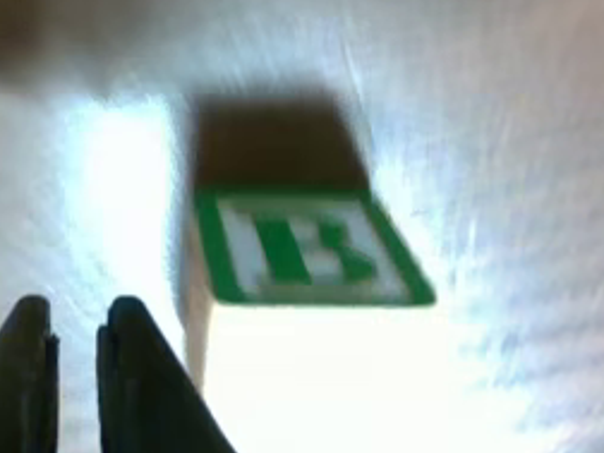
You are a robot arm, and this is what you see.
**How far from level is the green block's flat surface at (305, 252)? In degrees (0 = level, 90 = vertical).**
89 degrees.

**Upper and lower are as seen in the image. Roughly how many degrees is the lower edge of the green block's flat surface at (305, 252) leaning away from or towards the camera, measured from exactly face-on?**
Towards the camera by 56 degrees.

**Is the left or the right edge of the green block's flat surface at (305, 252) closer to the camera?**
The left edge.

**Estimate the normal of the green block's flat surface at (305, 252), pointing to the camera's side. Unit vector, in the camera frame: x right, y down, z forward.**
x=0.13, y=-0.83, z=-0.54

